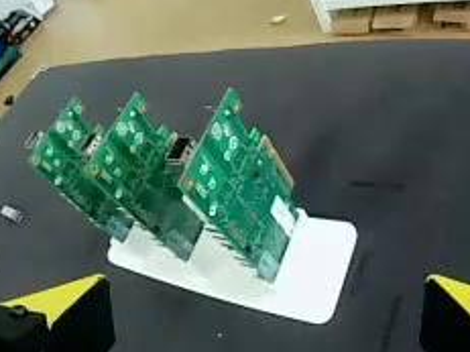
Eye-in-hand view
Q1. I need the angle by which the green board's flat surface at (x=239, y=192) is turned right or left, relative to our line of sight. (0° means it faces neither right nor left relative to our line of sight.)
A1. 55 degrees right

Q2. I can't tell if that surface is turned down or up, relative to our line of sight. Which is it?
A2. Down

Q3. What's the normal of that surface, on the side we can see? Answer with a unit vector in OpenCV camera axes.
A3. (0.81, 0.09, -0.58)

